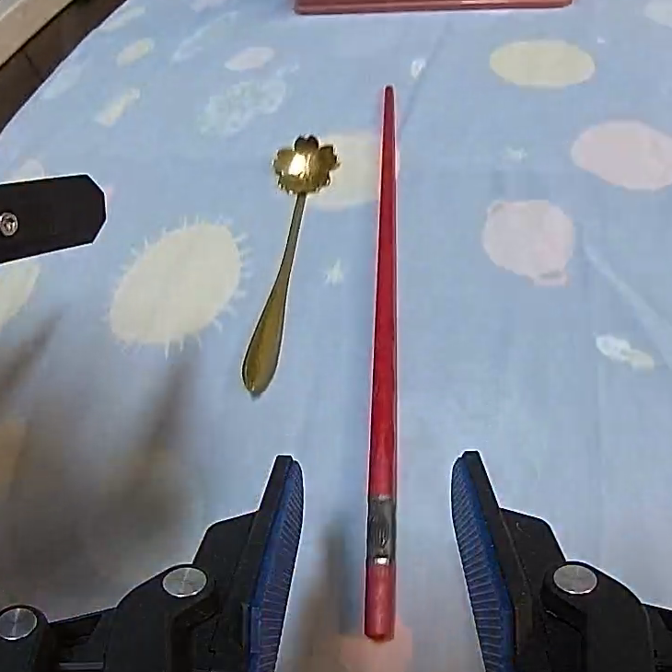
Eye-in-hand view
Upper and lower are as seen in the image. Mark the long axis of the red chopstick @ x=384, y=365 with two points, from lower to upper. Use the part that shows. x=378, y=642 and x=390, y=86
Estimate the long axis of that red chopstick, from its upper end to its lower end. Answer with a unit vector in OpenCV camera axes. [-0.07, 0.83, -0.55]
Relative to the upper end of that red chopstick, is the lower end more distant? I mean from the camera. nope
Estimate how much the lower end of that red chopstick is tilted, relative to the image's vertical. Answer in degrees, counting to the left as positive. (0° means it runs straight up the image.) 1
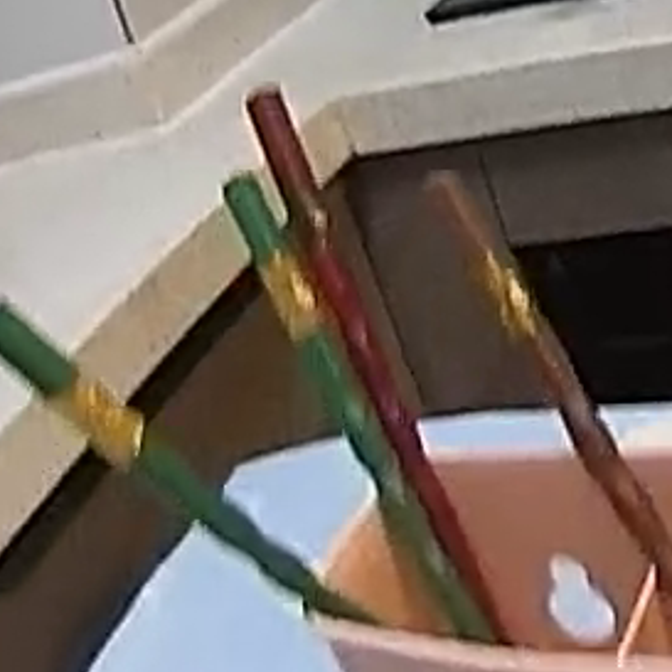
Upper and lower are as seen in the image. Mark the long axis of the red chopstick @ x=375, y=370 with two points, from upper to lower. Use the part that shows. x=258, y=90 and x=505, y=646
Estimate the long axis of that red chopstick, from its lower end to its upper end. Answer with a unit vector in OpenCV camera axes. [-0.42, -0.91, -0.02]
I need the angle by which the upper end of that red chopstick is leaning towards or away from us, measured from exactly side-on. towards by 3 degrees
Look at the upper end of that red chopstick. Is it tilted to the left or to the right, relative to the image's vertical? left
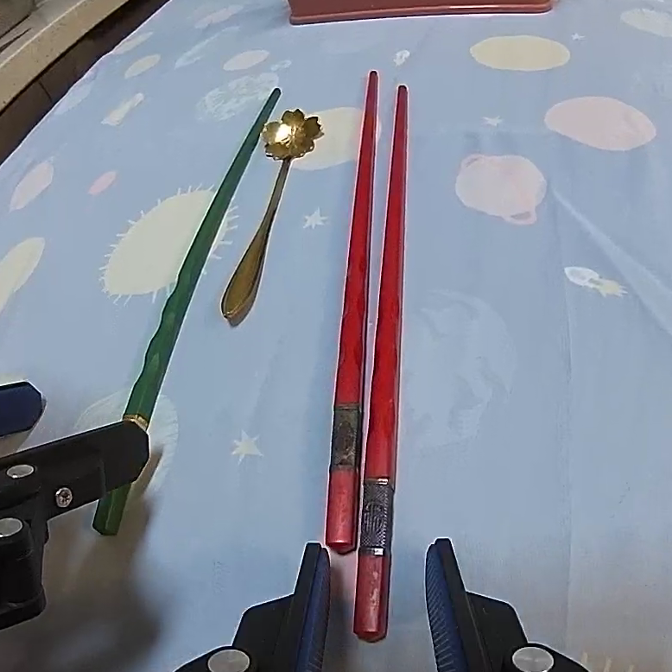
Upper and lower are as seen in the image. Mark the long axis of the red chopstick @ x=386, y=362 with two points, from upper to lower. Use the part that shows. x=402, y=85 and x=368, y=641
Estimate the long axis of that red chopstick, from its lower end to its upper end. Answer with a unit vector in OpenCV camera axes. [0.10, -0.81, 0.58]
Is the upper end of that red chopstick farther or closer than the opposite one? farther
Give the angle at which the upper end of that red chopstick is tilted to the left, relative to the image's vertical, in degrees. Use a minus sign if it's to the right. -4
